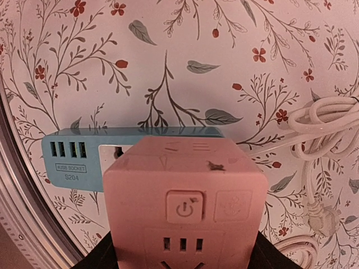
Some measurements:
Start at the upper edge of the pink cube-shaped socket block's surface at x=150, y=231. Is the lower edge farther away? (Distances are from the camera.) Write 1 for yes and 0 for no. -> 1
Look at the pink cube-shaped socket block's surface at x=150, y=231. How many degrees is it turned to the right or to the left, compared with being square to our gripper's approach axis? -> To the left by 2 degrees
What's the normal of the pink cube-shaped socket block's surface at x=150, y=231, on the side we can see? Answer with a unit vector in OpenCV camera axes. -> [-0.04, 0.16, -0.99]
